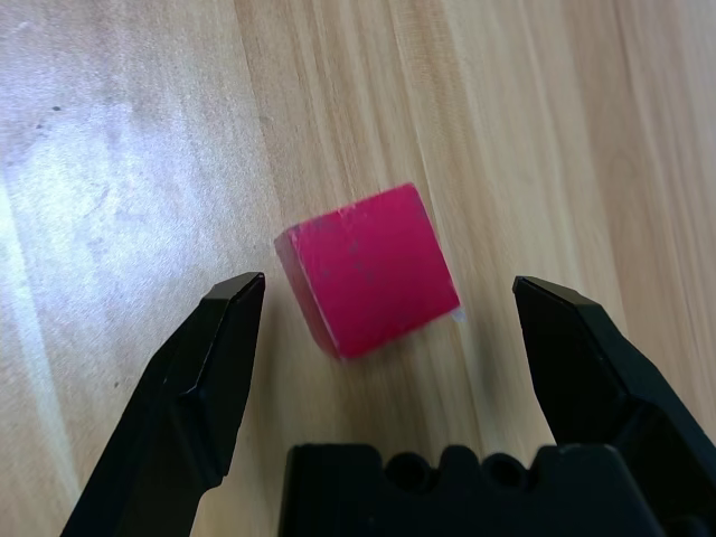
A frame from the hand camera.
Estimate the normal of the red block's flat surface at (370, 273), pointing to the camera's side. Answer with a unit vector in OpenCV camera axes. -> x=0.27, y=-0.08, z=-0.96
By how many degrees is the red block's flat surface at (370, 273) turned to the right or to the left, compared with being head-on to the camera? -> 17° right
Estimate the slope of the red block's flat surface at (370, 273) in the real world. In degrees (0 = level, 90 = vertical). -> 1°
